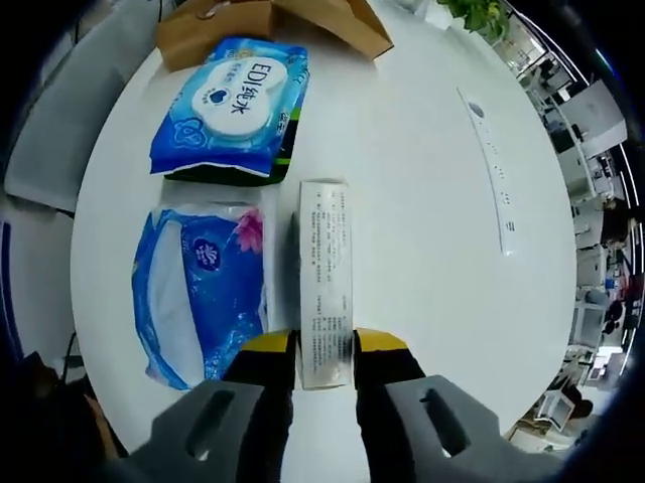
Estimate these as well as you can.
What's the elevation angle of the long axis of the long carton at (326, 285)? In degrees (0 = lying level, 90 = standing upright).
1°
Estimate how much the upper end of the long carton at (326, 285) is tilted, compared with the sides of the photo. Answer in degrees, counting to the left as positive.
0
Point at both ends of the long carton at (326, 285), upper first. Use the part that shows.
(325, 179) and (327, 390)
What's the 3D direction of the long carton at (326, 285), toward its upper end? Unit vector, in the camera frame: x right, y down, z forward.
x=-0.01, y=-0.99, z=0.14
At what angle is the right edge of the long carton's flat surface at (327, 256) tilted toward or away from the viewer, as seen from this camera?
13° away
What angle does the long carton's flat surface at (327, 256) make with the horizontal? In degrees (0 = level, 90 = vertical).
4°
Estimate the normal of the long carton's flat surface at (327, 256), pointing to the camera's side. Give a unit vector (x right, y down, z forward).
x=0.21, y=-0.11, z=-0.97
